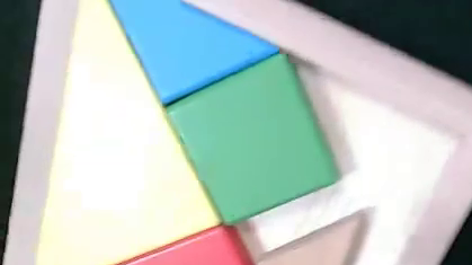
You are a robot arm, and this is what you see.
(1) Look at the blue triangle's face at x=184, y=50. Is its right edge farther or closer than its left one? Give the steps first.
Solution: Normal (right, down, forward): x=-0.22, y=0.10, z=-0.97
Result: closer
